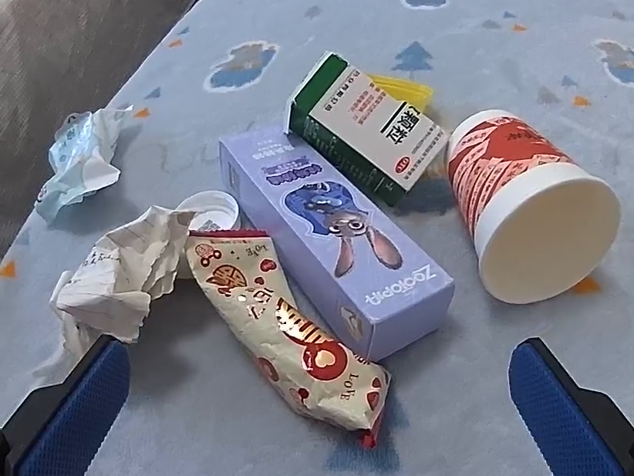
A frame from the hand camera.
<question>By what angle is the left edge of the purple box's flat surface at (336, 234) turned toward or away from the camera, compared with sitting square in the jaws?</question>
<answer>toward the camera by 2°</answer>
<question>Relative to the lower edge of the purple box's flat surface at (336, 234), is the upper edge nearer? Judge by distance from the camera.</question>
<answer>no</answer>
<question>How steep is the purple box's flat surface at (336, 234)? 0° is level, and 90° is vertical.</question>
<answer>10°</answer>
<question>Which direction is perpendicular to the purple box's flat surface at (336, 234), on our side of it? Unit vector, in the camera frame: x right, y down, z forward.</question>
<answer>(0.03, -0.73, -0.69)</answer>
